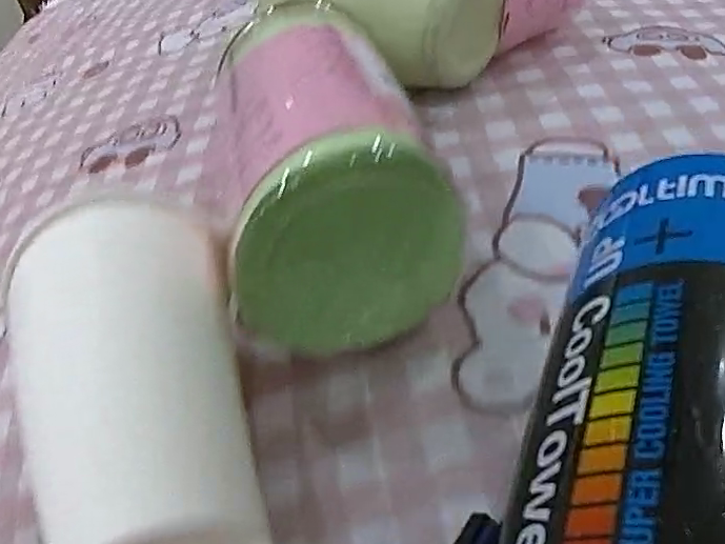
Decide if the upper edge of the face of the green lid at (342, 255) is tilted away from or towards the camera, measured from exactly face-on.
towards the camera
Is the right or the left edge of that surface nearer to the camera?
the left edge
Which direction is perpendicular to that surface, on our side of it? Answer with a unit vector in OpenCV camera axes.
(0.23, 0.56, -0.80)
